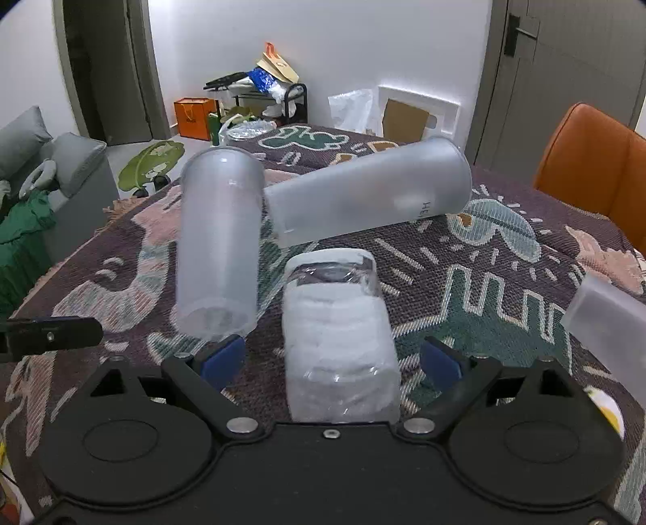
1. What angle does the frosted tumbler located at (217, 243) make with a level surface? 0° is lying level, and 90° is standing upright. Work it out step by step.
Ends: lower (217, 339); upper (225, 146)
Axis, upper to lower (right, down, forward): [0.15, 0.87, -0.47]
Up: [-0.01, -0.68, -0.73]
Result: 14 deg
